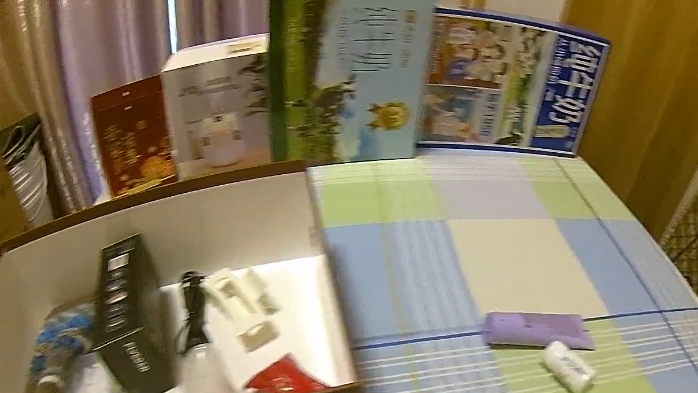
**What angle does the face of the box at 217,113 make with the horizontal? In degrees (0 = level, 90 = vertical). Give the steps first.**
Normal (right, down, forward): x=0.14, y=0.53, z=-0.83
Up: x=-0.02, y=-0.85, z=-0.53
Result: 89 degrees.

